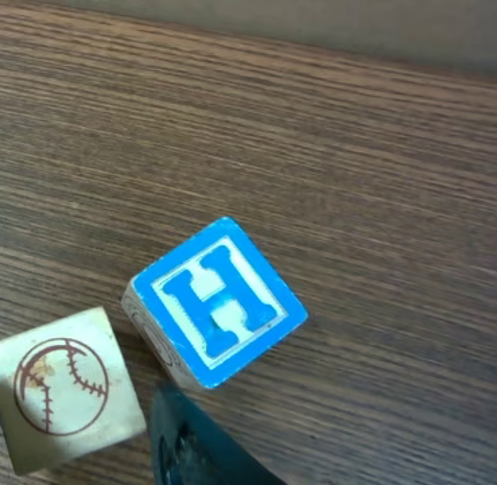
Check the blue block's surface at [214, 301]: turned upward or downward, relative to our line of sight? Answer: Up
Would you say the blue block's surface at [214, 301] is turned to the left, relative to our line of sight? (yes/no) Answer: No
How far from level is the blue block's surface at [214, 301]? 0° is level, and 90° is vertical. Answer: 2°
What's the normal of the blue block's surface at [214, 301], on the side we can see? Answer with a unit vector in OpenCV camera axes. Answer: x=0.30, y=-0.32, z=-0.90
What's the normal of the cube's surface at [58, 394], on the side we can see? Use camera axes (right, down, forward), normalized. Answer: x=0.33, y=-0.31, z=-0.89
